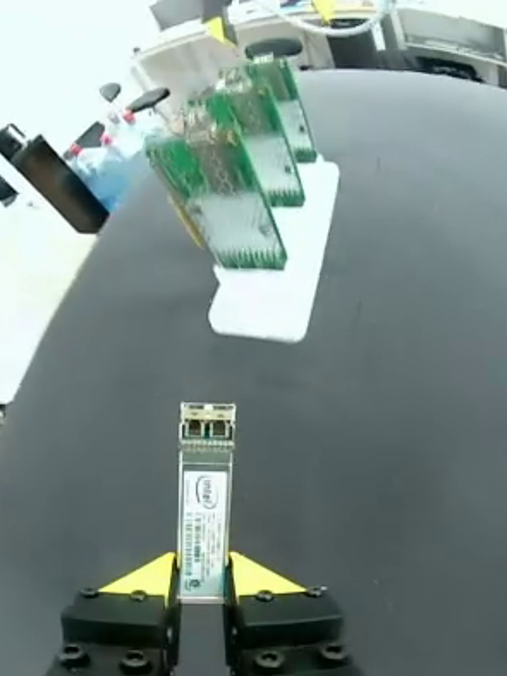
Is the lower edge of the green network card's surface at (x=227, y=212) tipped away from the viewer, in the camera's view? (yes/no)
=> yes
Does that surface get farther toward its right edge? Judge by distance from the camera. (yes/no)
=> no
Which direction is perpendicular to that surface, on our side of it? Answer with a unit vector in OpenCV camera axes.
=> x=-0.22, y=0.83, z=-0.51
